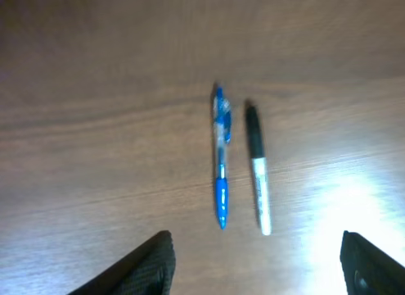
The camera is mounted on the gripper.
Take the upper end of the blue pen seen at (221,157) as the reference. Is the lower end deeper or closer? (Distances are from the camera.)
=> Deeper.
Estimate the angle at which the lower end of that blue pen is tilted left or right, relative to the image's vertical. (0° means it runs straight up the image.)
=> 1° left.
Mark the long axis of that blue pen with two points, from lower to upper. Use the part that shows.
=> (220,229) and (222,86)
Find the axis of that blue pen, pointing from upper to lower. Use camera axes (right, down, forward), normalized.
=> (0.00, 0.98, 0.19)
